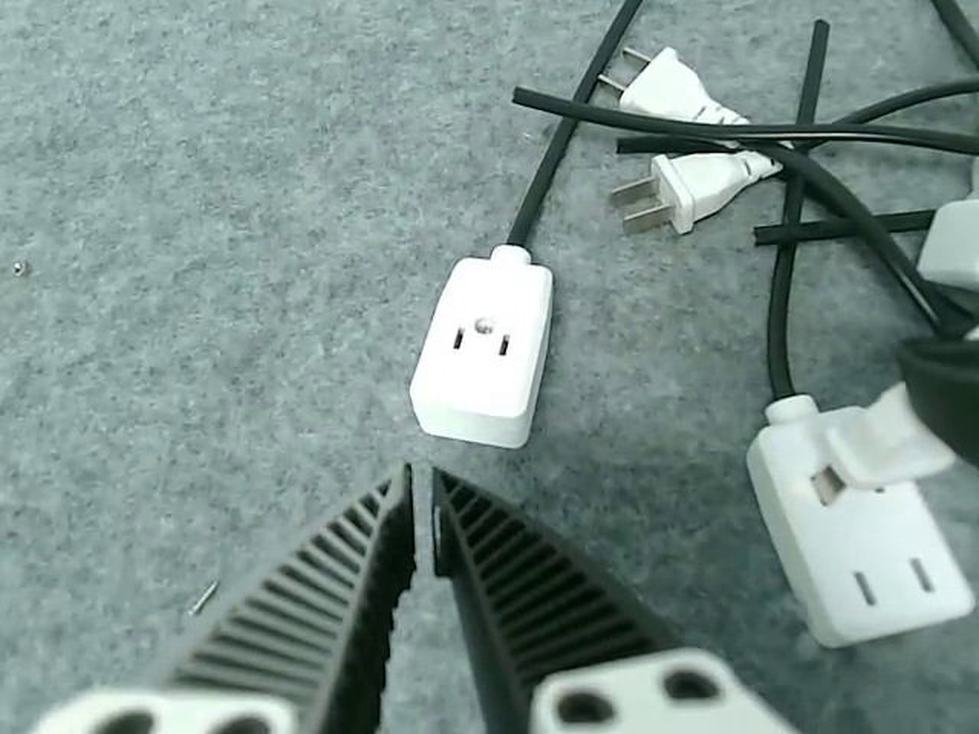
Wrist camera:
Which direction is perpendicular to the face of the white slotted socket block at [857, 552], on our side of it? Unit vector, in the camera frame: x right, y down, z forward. x=-0.10, y=-0.45, z=-0.89
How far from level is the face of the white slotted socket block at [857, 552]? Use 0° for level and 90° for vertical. 2°
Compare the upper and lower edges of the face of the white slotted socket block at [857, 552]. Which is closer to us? Lower
